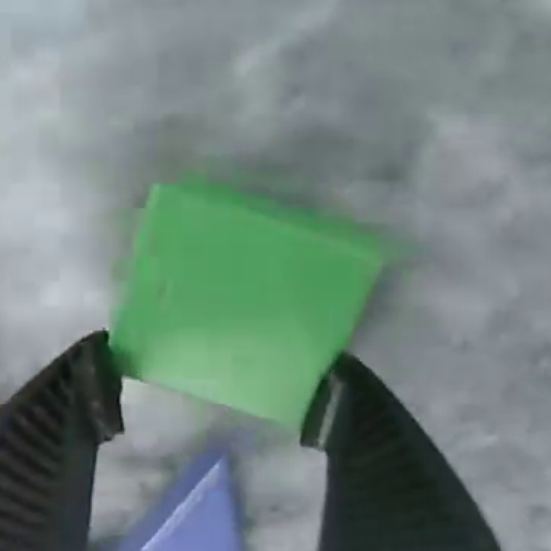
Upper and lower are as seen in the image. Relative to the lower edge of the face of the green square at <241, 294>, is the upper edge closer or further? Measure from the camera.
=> closer
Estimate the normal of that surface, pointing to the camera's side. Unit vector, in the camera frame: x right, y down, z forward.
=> (-0.01, 0.43, -0.90)
